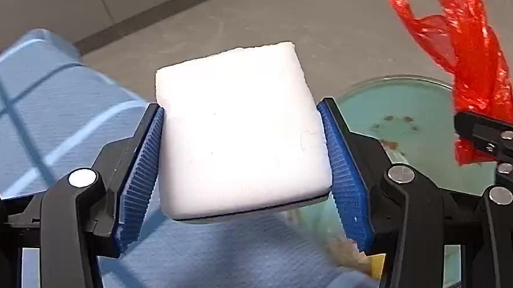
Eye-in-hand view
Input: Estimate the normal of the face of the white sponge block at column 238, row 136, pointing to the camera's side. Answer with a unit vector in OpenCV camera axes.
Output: (-0.07, -0.38, -0.92)
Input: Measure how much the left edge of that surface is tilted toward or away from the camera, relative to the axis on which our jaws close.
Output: 7 degrees away
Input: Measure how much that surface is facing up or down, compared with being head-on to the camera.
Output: 24 degrees up
